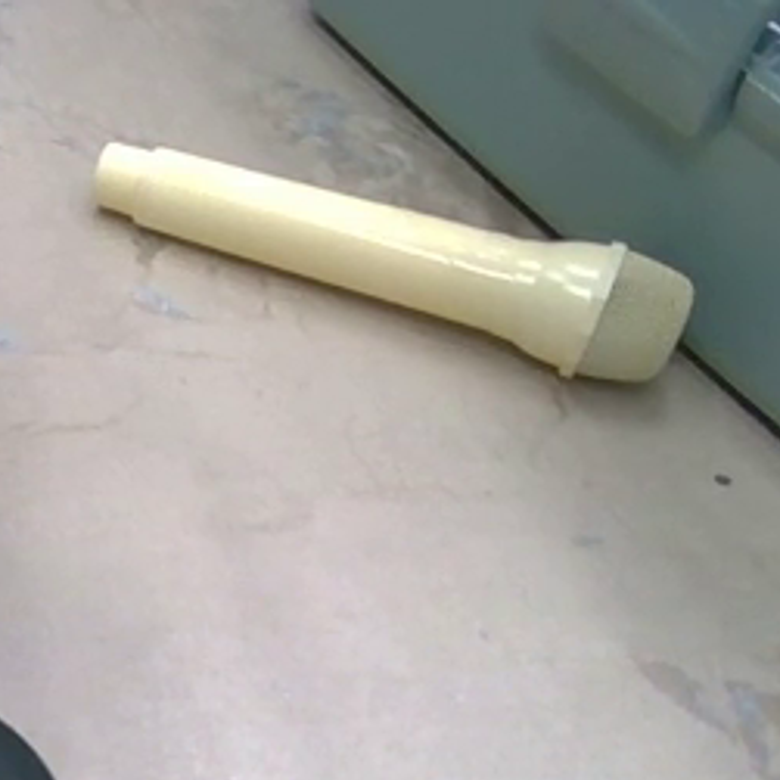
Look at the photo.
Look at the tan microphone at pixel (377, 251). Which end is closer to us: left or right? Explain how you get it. Ends: left (95, 173); right (678, 336)
Axis, right to left (right, down, forward): x=-0.94, y=-0.33, z=0.10
Result: Right.
